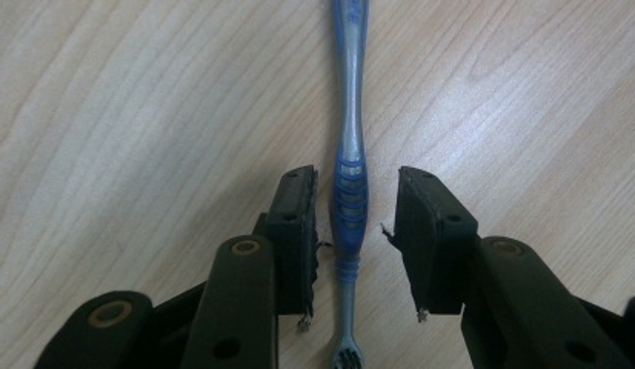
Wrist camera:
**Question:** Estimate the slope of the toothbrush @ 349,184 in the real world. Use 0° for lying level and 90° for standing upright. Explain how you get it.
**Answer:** Ends: upper 353,0; lower 344,368
Axis, lower to upper (right, down, forward): [0.02, -1.00, -0.08]
Up: [0.05, 0.07, -1.00]
Result: 1°

